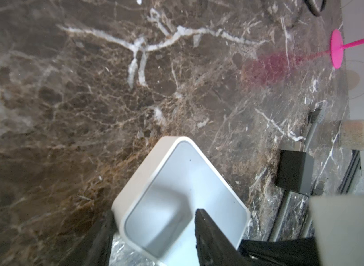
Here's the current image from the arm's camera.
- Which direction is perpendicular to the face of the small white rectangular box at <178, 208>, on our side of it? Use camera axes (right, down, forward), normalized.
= x=0.58, y=0.04, z=-0.81
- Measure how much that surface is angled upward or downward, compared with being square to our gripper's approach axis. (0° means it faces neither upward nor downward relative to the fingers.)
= upward by 24 degrees
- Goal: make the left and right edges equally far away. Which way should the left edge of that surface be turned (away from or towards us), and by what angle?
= turn it away from us by 37 degrees
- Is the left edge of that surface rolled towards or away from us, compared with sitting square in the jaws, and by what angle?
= towards us by 24 degrees
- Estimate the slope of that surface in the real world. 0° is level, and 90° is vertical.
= 3 degrees
